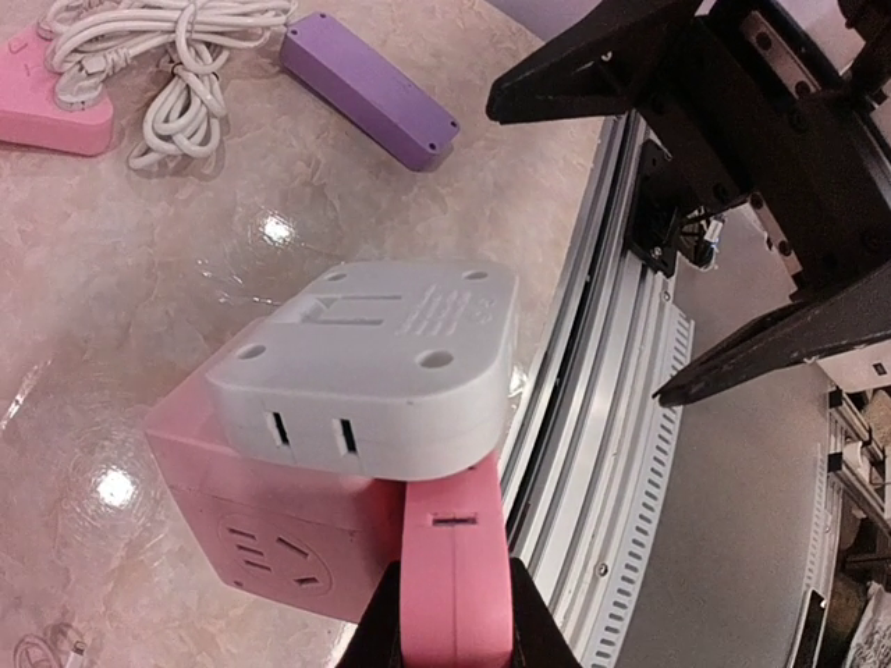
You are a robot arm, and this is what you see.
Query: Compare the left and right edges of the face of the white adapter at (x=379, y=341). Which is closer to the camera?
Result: the right edge
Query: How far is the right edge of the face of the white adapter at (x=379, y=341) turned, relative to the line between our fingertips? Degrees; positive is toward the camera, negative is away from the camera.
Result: 3
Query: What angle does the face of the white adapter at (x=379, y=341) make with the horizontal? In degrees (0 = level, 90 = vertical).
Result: 51 deg
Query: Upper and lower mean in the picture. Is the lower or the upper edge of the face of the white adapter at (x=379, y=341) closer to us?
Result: the lower edge
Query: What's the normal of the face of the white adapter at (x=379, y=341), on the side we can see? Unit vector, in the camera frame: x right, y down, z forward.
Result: [-0.07, -0.89, -0.46]
